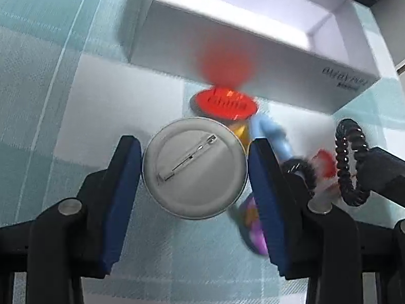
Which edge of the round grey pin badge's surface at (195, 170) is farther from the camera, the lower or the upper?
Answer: upper
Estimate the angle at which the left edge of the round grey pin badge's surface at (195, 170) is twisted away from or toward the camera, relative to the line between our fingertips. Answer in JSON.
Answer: {"direction": "toward", "degrees": 1}
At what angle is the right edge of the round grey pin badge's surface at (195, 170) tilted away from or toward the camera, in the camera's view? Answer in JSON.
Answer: {"direction": "away", "degrees": 2}
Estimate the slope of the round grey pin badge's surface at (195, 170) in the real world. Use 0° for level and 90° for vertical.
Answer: 22 degrees
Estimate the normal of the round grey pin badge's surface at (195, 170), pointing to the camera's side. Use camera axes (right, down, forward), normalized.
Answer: x=0.06, y=-0.20, z=-0.98
